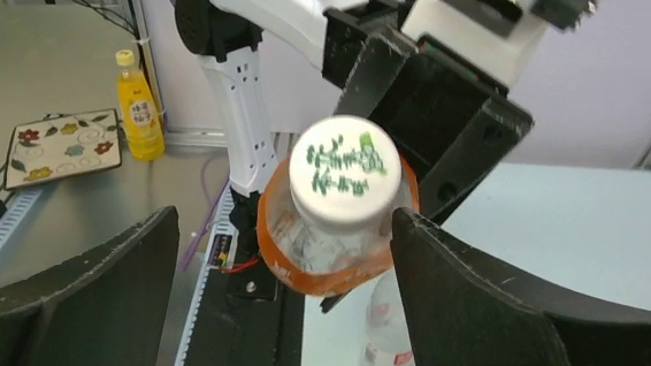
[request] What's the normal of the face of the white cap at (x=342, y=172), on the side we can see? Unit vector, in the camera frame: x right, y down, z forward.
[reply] x=0.05, y=-0.38, z=-0.92
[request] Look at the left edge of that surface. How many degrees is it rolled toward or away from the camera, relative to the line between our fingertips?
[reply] Away from the camera by 1°.
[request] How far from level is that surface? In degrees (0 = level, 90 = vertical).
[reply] 25°.
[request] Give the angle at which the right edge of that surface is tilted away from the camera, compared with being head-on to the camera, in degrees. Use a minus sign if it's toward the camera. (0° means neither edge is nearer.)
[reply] 5
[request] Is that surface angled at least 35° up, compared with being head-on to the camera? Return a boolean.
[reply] False
